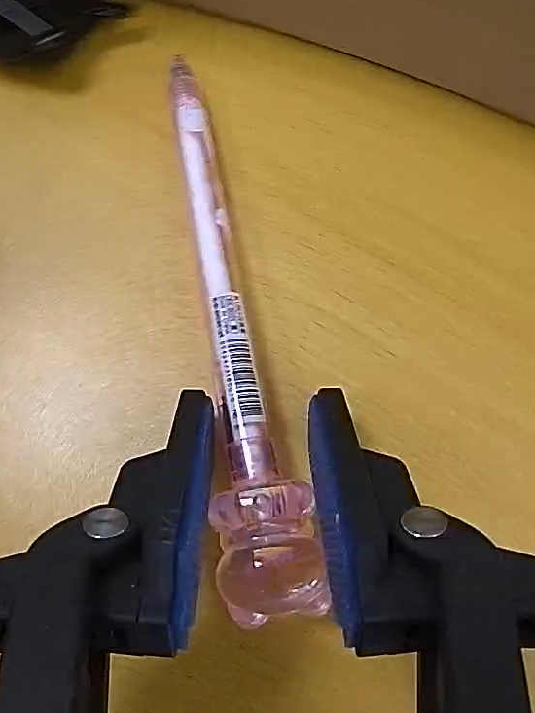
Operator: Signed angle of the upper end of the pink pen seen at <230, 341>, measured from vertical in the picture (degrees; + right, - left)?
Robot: -10
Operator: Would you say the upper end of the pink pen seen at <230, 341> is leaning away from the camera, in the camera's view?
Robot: yep
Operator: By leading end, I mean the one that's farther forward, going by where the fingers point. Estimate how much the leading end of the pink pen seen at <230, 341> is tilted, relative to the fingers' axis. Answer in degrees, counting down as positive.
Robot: -41
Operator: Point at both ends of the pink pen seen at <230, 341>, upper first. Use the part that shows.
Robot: <182, 56> and <285, 623>
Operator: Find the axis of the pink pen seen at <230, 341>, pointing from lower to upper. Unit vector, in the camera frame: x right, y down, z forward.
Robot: x=-0.19, y=-0.89, z=0.40
